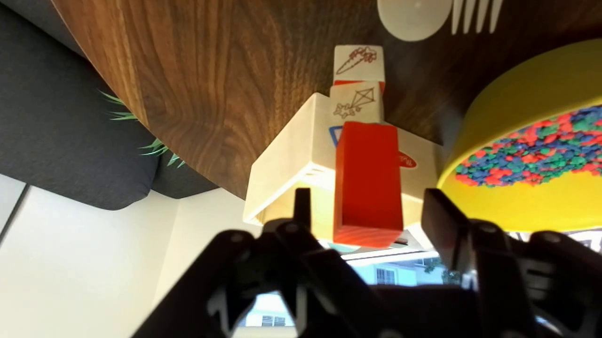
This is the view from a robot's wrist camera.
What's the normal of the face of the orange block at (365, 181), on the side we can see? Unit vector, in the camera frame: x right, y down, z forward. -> [0.04, -0.48, -0.88]
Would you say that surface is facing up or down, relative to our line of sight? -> Up
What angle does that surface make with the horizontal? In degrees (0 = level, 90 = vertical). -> 89 deg
